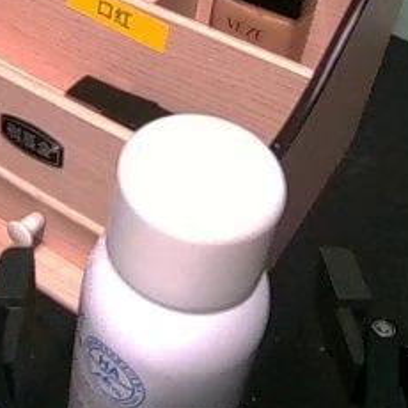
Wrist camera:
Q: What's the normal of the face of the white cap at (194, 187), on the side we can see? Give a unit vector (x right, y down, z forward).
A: x=0.17, y=-0.59, z=-0.79
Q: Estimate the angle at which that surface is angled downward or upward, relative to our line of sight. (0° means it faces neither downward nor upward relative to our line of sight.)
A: Up by 38°.
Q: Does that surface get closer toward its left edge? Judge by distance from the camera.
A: Yes.
